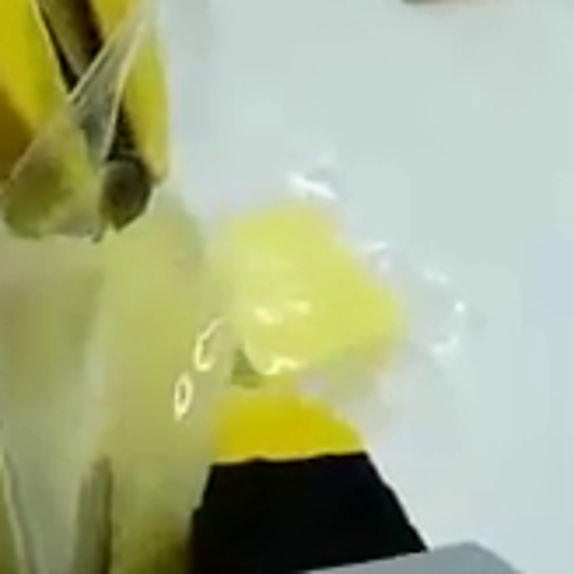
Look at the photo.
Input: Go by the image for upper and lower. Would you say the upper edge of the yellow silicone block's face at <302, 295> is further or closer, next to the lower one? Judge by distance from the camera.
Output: Further.
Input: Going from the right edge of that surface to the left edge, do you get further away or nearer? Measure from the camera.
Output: Nearer.
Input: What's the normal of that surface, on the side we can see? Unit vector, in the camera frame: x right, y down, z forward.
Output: (0.14, -0.65, -0.74)
